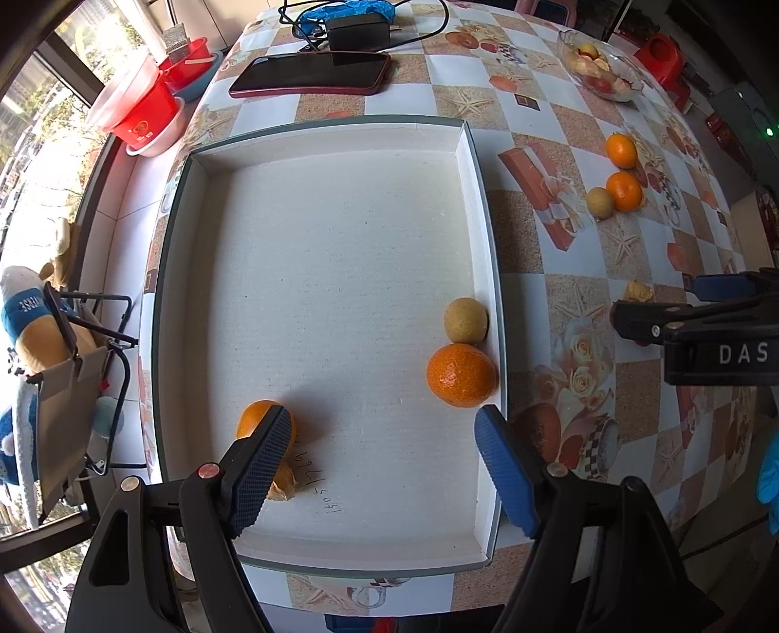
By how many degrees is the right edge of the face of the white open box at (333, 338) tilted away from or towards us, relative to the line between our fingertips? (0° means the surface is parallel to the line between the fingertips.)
1° towards us
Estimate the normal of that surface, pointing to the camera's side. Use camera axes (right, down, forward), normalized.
(0.01, -0.17, -0.99)
